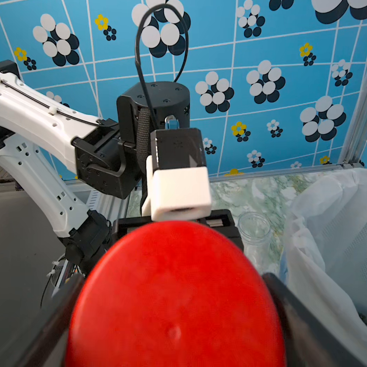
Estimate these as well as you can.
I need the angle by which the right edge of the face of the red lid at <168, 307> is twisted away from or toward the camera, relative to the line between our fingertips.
1 degree away
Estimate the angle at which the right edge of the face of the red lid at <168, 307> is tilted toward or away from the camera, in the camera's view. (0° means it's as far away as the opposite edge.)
2 degrees away
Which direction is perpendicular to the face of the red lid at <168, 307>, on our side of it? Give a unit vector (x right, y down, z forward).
[0.09, -0.44, -0.90]
